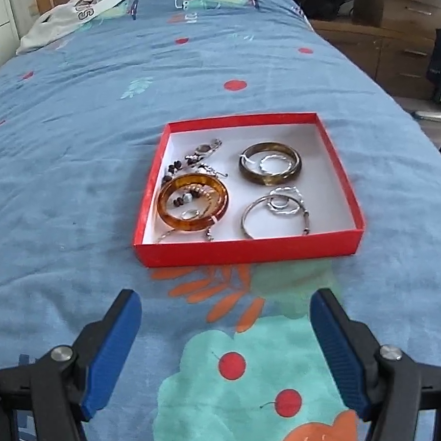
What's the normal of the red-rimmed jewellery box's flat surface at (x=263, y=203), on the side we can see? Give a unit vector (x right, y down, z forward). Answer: x=-0.12, y=-0.64, z=-0.76
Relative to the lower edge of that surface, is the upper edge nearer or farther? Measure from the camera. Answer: farther
